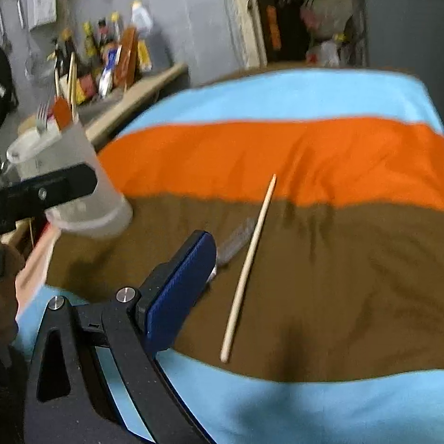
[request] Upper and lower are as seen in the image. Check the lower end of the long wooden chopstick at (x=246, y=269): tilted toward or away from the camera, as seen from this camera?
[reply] Toward the camera
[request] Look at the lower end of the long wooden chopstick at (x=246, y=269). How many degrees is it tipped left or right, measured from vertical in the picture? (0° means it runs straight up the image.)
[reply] Left by 16 deg
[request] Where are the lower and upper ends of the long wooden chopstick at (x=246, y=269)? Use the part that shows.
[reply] (x=222, y=362) and (x=275, y=174)
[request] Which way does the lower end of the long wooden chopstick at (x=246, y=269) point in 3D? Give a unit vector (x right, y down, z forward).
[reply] (-0.33, 0.75, -0.58)
